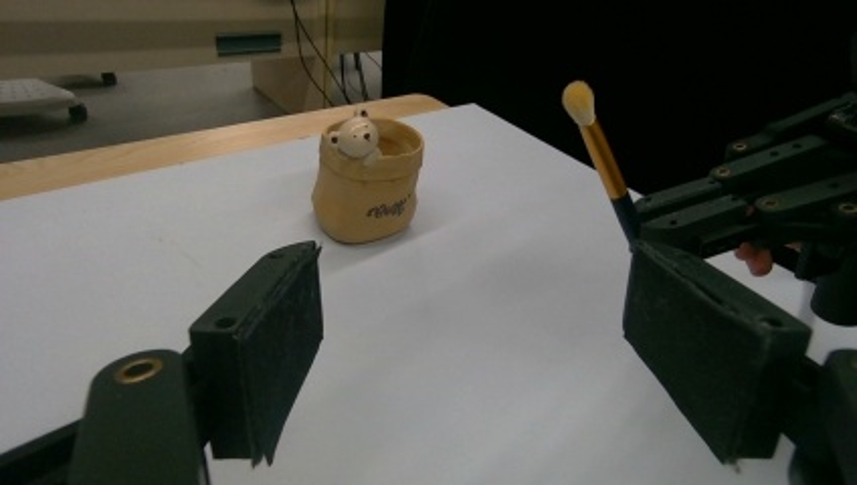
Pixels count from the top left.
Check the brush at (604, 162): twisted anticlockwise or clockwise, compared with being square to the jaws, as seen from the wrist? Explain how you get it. Ends: lower (638, 241); upper (571, 83)
Axis, upper to lower (right, down, forward): x=0.54, y=0.65, z=0.54
Fingers: x=0.00, y=-0.30, z=0.95
Result: anticlockwise
